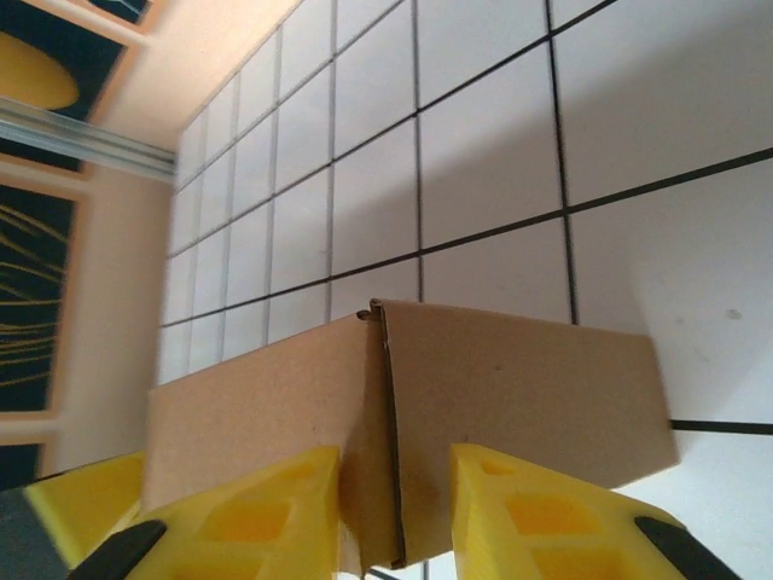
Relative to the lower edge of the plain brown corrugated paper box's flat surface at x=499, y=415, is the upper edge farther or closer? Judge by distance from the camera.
farther
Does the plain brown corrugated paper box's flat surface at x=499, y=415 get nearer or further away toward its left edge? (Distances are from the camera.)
nearer
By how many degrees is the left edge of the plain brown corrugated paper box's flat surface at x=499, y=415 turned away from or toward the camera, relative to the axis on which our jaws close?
toward by 43 degrees
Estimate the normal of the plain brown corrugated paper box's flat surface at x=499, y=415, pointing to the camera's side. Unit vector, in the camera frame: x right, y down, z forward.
[0.66, -0.25, -0.70]
